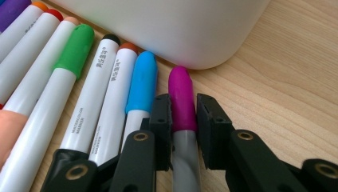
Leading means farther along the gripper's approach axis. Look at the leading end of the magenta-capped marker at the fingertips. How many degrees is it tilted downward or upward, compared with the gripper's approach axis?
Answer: 35° upward
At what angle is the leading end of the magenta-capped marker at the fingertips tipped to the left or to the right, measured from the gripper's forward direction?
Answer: 4° to the left
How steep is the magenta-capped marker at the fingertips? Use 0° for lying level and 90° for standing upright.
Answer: 8°
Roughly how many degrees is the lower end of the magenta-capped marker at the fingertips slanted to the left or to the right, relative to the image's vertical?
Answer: 7° to the right
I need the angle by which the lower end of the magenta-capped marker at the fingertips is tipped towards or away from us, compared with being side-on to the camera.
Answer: 37° towards us
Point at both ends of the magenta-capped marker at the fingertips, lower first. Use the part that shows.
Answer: column 186, row 131 and column 177, row 66
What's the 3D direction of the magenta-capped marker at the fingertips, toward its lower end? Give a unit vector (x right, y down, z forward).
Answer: x=0.06, y=0.80, z=-0.60
